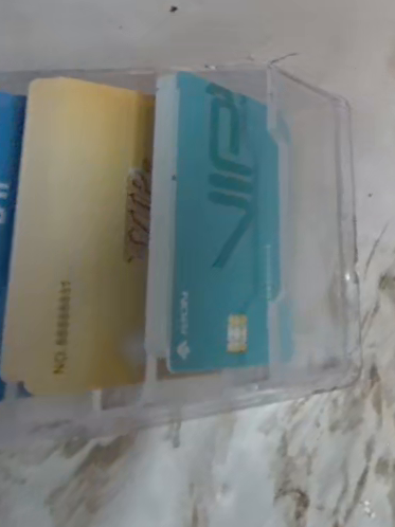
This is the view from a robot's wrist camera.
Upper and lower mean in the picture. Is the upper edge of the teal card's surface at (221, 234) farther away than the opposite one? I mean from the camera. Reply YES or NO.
YES
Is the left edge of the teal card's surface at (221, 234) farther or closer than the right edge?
closer
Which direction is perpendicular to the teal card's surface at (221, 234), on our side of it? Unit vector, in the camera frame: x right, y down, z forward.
[0.70, -0.15, -0.69]
